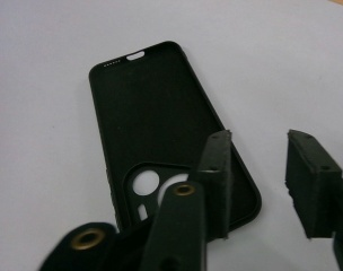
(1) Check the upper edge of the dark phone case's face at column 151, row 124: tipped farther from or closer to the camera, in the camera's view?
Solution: farther
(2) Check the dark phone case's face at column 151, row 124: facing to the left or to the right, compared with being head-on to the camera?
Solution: left
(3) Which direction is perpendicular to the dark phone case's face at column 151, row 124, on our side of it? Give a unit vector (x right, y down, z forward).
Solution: [-0.26, -0.50, -0.82]
